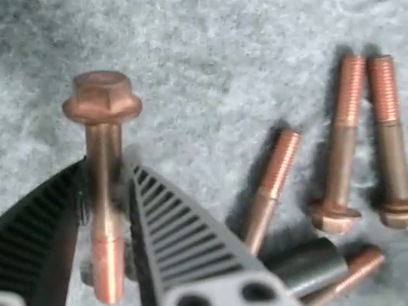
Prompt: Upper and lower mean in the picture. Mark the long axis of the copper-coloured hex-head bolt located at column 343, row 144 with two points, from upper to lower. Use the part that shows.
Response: column 354, row 54 and column 331, row 233

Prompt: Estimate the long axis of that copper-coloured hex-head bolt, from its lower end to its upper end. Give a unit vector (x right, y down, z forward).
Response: [0.12, -0.99, -0.11]

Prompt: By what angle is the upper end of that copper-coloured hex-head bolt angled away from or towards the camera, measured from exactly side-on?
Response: 3° towards

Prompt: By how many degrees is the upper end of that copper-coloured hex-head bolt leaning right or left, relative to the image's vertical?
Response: 7° right

